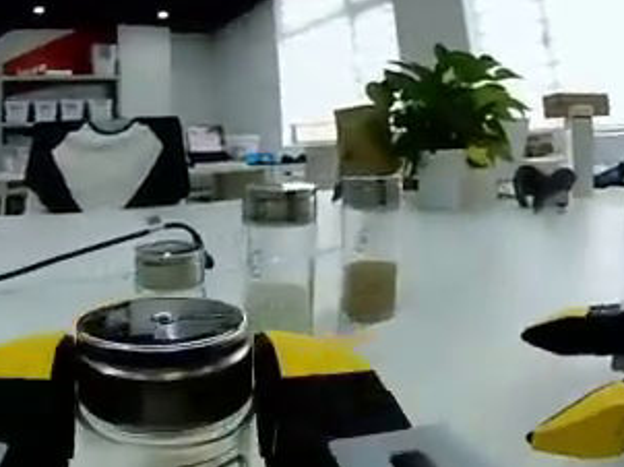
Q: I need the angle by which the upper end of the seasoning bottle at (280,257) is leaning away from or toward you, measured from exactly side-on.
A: toward by 17 degrees
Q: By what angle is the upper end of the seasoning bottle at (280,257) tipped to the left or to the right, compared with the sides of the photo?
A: 0 degrees
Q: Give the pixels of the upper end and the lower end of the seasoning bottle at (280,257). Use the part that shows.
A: (280,183) and (279,331)
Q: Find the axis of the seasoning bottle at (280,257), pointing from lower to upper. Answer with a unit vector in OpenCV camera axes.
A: x=-0.01, y=-0.97, z=-0.23
